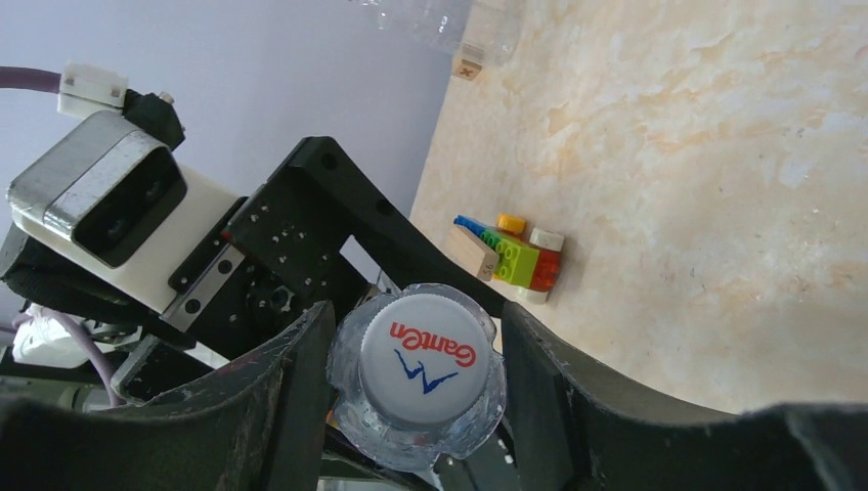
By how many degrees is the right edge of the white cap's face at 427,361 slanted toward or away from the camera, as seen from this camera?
0 degrees

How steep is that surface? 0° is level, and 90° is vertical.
67 degrees

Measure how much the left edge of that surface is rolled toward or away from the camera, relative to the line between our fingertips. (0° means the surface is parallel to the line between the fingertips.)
0 degrees

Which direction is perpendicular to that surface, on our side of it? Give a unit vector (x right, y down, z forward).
x=0.02, y=-0.27, z=-0.96

